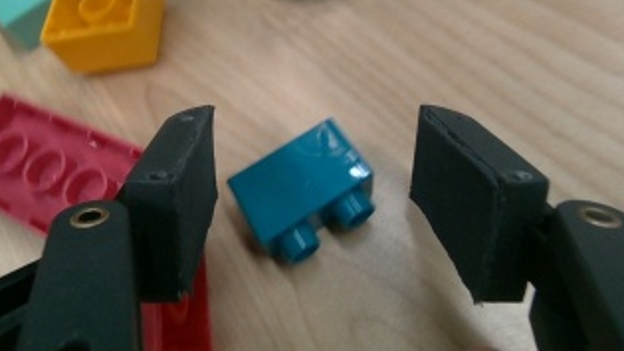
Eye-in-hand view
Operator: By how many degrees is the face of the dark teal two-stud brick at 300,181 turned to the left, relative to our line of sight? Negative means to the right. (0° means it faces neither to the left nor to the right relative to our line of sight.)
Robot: 10
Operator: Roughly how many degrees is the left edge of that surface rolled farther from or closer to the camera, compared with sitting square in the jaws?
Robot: 12 degrees farther
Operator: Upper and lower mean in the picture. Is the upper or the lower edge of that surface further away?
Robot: upper
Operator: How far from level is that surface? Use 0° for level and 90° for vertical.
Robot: 2 degrees
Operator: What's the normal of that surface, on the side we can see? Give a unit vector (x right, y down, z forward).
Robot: [-0.13, -0.40, -0.90]
